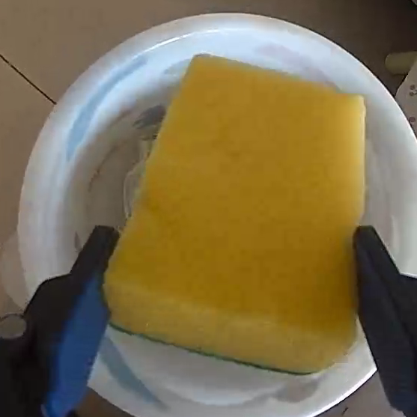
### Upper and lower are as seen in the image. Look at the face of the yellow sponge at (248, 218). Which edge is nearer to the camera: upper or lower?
lower

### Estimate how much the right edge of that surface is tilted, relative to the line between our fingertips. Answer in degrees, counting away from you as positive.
3

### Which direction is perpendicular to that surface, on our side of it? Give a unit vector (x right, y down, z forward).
(0.03, -0.48, -0.88)

